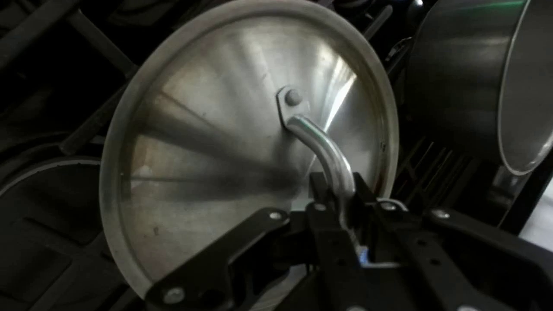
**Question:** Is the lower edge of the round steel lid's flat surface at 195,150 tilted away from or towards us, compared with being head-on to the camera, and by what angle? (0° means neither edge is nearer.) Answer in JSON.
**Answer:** {"direction": "away", "degrees": 8}

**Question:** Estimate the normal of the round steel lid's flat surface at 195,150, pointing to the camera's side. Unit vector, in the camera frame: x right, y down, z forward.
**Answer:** x=0.28, y=0.15, z=-0.95

